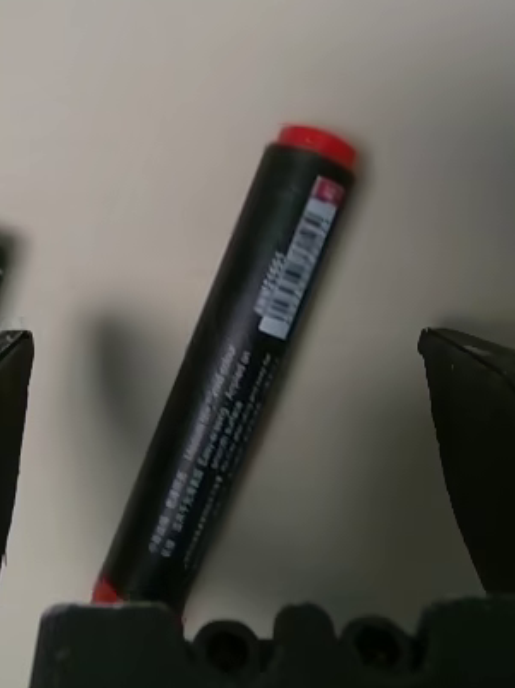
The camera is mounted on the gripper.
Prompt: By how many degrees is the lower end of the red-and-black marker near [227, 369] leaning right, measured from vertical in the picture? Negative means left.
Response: -21

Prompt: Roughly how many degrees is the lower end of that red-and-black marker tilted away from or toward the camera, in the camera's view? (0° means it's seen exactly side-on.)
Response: away by 5°

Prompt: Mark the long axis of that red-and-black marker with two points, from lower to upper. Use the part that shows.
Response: [131, 617] and [318, 128]

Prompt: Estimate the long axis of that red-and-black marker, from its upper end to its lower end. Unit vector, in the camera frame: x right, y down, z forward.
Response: (-0.36, 0.93, 0.03)

